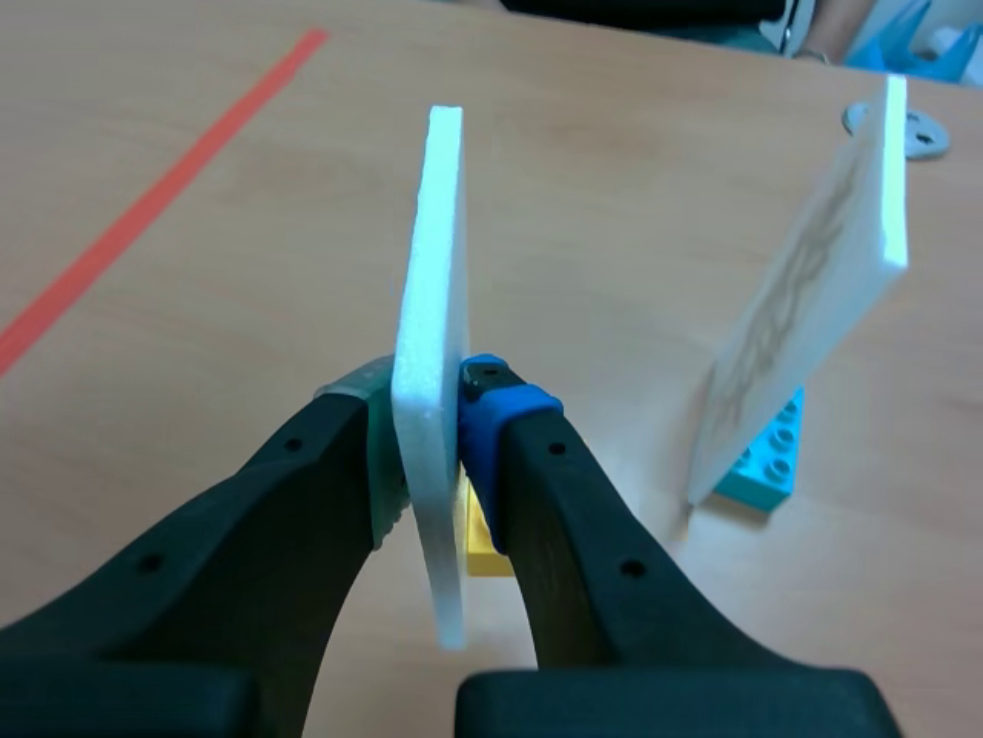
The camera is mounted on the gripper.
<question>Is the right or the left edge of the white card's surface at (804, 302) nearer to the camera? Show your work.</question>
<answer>Normal (right, down, forward): (-0.93, -0.33, 0.18)
Result: the right edge</answer>
